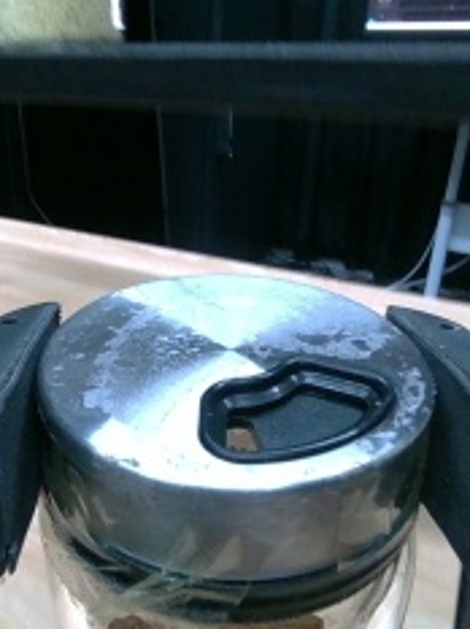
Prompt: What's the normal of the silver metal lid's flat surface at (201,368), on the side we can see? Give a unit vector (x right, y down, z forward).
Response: x=0.04, y=-0.86, z=-0.51

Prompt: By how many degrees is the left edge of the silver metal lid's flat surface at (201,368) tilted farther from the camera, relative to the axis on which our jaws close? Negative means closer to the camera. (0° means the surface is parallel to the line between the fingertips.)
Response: 1

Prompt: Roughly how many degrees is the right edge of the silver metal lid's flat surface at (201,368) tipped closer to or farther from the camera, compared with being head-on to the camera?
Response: Farther by 2 deg.

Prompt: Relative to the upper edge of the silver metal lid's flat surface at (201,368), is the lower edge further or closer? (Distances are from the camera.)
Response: Closer.

